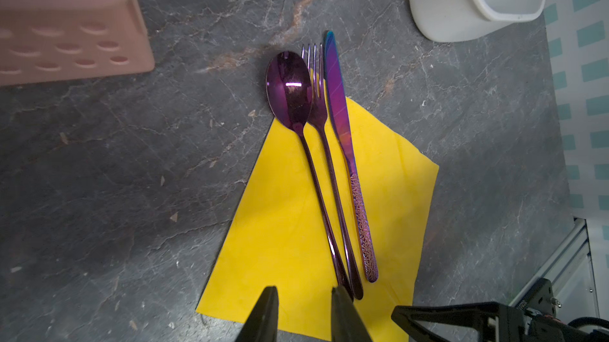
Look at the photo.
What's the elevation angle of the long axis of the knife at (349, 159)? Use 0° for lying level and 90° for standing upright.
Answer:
0°.
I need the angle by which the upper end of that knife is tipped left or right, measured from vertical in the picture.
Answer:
11° left.
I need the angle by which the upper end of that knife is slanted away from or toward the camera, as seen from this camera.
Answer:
4° toward the camera.
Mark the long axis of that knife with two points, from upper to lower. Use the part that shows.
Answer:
(324, 33) and (374, 282)
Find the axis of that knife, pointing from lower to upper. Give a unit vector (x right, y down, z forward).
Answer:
(-0.23, -0.97, -0.06)
